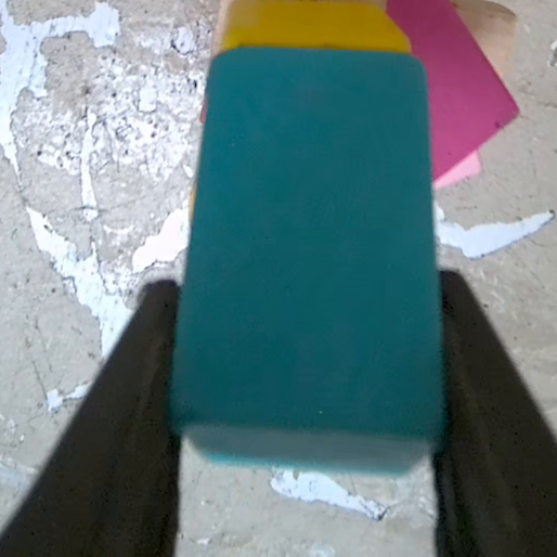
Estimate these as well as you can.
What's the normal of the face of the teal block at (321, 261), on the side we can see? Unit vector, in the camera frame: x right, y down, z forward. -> [-0.02, -0.22, -0.98]
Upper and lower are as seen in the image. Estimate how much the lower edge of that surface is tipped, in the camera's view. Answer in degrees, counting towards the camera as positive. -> 14
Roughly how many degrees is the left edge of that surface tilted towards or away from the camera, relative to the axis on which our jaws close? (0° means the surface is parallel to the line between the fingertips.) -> 0°
